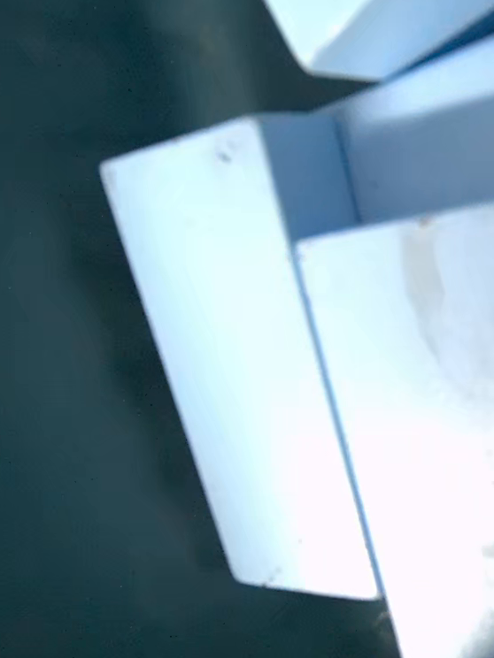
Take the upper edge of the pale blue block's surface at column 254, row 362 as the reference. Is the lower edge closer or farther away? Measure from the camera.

farther away

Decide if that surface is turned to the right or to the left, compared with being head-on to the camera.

left

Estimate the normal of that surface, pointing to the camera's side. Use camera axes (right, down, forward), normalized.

[-0.67, 0.29, -0.68]

